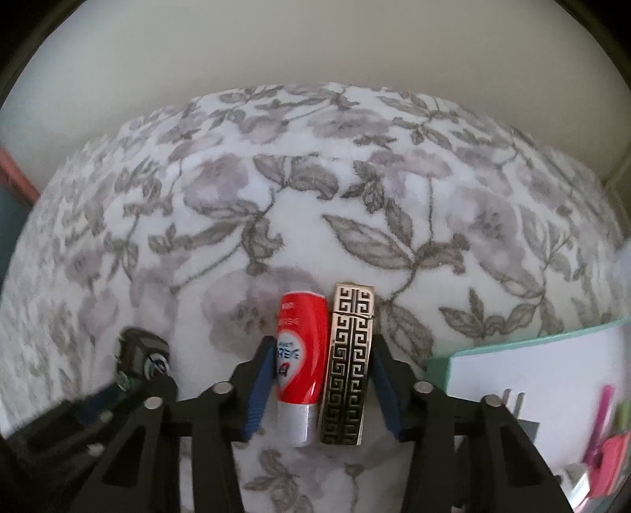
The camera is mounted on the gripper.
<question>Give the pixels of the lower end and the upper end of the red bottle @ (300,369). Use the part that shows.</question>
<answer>(298,447) and (303,291)</answer>
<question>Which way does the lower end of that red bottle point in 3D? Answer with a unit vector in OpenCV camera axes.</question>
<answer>x=-0.05, y=0.97, z=-0.24</answer>
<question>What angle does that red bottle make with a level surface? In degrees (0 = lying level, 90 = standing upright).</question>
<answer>12°.</answer>
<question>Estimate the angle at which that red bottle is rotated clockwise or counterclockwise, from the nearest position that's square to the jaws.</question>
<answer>3° CW.</answer>
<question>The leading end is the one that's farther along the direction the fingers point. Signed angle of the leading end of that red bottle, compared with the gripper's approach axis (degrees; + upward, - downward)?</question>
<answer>66</answer>
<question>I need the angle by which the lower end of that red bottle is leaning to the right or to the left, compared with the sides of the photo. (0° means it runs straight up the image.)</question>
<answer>2° left.</answer>
